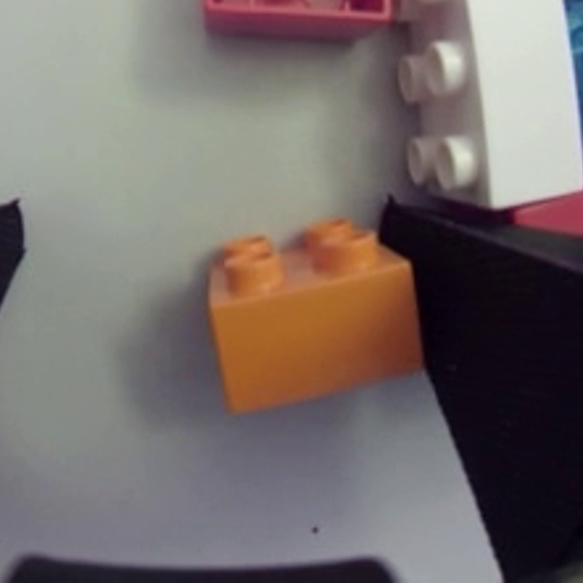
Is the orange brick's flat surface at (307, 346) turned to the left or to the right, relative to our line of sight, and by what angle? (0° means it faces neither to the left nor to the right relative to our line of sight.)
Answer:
10° right
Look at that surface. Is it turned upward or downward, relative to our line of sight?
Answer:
down
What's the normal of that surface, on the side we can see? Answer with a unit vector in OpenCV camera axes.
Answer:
x=0.14, y=0.24, z=-0.96
